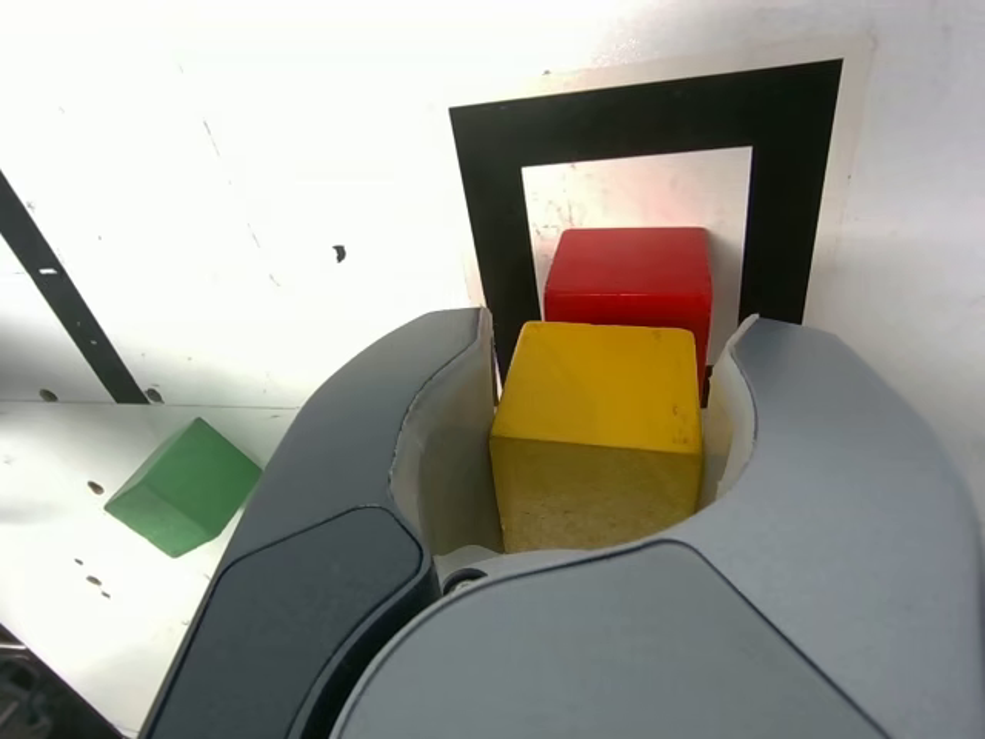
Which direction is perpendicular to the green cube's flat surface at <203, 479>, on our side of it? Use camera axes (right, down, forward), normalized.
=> [0.74, -0.39, -0.55]
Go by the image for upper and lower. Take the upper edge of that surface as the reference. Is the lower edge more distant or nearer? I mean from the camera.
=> Nearer
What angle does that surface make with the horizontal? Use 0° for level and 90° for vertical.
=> 88°
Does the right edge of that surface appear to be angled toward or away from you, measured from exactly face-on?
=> Away
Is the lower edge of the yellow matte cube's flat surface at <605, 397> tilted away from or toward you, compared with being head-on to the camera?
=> Toward
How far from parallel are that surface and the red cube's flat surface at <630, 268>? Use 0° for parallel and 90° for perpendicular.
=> 6°
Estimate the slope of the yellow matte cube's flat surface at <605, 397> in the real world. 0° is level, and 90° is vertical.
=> 85°
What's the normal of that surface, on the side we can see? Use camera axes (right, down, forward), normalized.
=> [-0.12, -0.75, -0.65]
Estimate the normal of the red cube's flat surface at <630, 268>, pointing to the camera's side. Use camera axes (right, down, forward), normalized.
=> [-0.11, -0.82, -0.57]
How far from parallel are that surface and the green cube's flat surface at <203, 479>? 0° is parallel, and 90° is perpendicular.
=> 57°
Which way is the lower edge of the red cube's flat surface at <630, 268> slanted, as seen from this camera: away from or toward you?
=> Toward
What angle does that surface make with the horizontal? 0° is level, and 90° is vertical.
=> 89°
